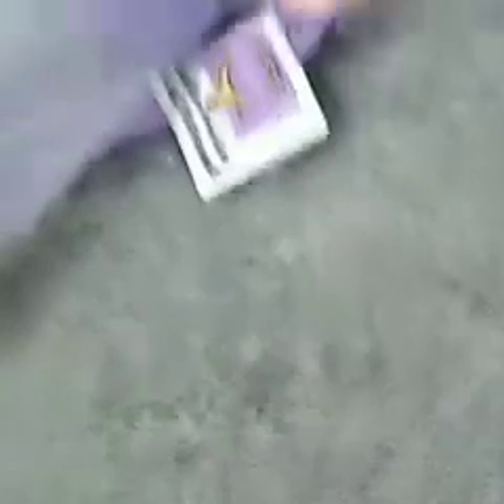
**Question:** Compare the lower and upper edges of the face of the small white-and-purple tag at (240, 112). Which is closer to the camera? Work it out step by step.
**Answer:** Normal (right, down, forward): [-0.30, -0.56, -0.77]
Result: Lower

